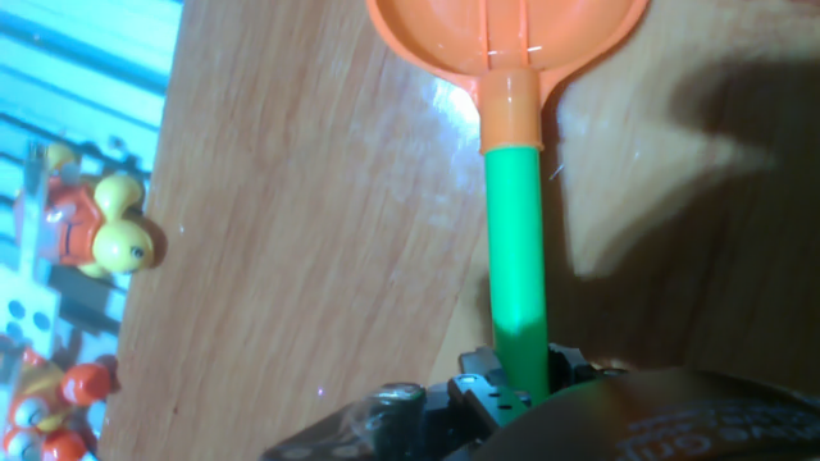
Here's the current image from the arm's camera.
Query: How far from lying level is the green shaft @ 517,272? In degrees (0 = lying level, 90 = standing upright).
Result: 18°.
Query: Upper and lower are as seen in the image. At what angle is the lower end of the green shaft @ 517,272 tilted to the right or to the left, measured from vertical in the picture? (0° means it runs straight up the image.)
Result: To the right by 3°.
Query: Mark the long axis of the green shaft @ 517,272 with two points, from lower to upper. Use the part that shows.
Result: 523,402 and 512,147
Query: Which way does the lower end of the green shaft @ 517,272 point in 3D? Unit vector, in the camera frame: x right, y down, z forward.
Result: x=0.02, y=0.99, z=-0.13
